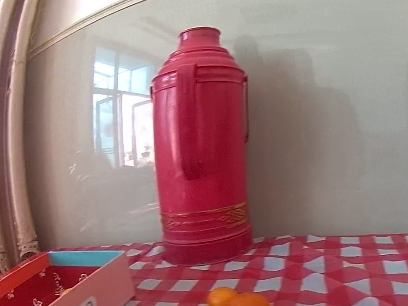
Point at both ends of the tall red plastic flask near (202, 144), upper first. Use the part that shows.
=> (212, 26) and (205, 264)
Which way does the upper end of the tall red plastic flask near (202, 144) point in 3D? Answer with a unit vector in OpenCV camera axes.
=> (-0.01, -1.00, -0.05)
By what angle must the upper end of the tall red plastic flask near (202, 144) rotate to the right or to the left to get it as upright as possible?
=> Turn it left by 5°
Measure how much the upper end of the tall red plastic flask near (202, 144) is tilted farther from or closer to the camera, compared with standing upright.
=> Closer by 2°
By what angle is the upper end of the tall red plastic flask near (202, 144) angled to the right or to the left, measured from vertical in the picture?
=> Right by 2°
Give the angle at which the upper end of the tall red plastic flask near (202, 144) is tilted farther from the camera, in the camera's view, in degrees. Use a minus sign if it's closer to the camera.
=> -2
